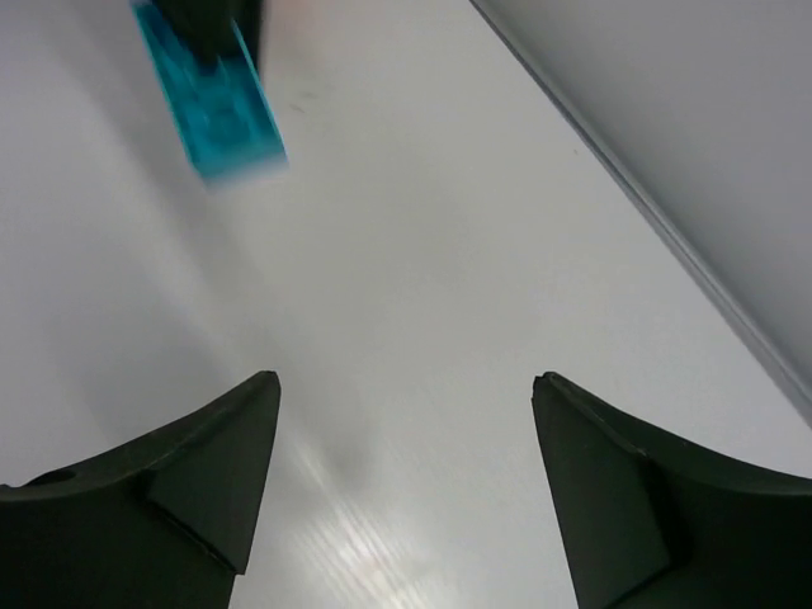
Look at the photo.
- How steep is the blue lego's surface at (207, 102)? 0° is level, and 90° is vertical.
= 21°.
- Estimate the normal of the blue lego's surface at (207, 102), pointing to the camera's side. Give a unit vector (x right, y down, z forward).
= [0.04, 0.00, -1.00]
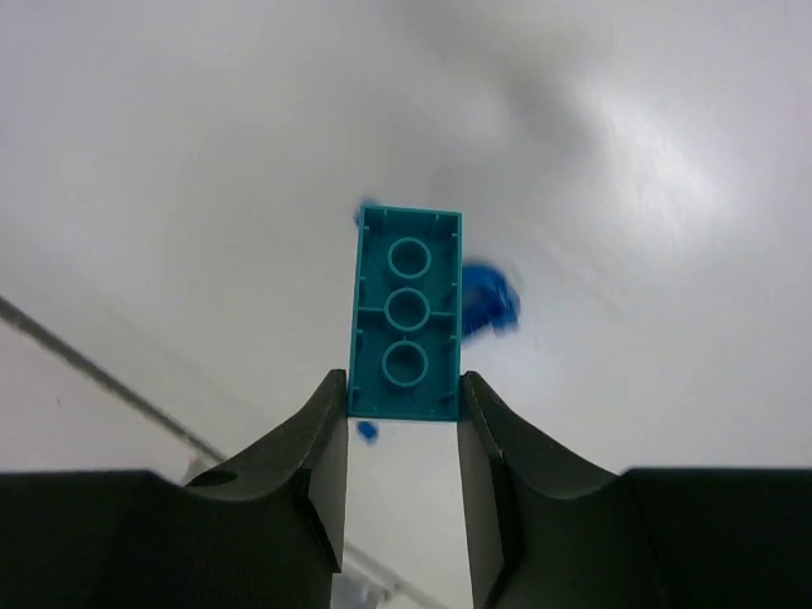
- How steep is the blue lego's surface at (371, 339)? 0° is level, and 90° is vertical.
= 44°.
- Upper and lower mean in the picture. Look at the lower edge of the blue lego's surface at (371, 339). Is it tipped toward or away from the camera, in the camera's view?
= Toward.
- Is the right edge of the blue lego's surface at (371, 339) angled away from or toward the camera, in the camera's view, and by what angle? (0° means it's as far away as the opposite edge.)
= 0°.
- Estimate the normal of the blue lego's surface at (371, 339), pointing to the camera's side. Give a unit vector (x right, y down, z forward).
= [0.06, -0.32, -0.95]
